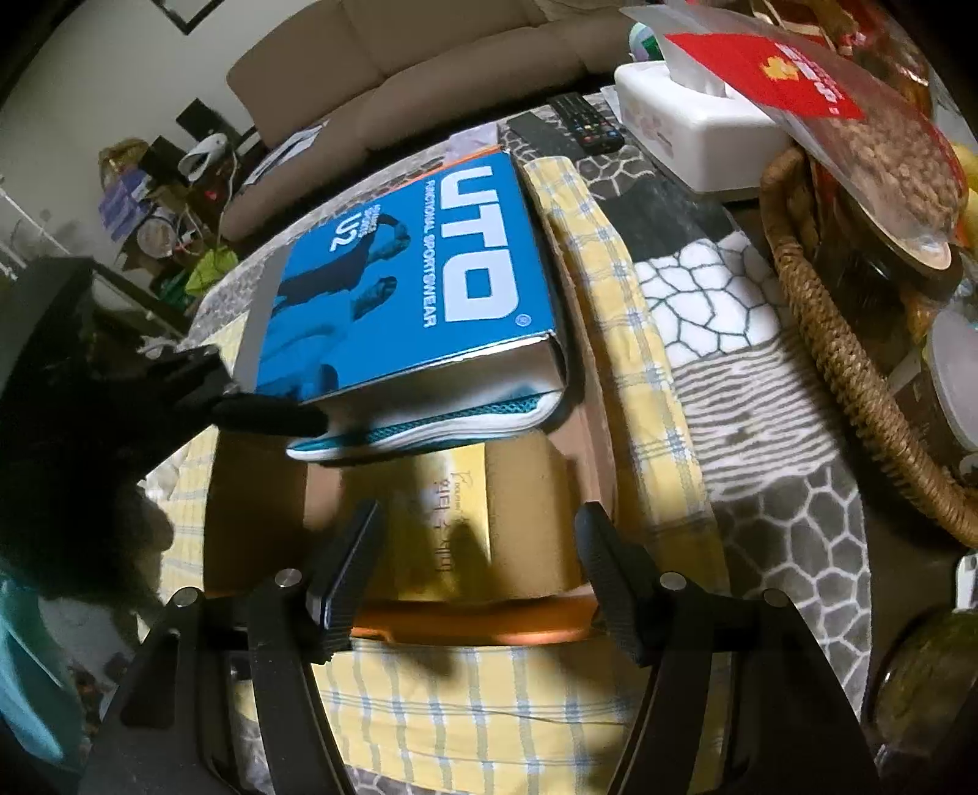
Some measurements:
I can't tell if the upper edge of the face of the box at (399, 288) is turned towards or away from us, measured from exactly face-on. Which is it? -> away
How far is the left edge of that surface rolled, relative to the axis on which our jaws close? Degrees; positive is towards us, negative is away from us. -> -19
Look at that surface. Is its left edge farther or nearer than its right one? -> farther
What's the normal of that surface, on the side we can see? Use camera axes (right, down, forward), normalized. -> [-0.31, -0.37, -0.88]
